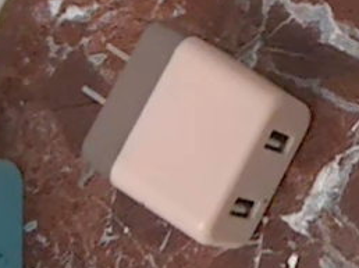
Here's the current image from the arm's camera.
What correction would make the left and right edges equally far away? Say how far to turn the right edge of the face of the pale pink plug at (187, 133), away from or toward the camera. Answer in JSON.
{"turn": "away", "degrees": 30}
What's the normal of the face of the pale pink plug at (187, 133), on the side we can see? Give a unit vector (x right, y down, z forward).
x=-0.50, y=-0.14, z=-0.86
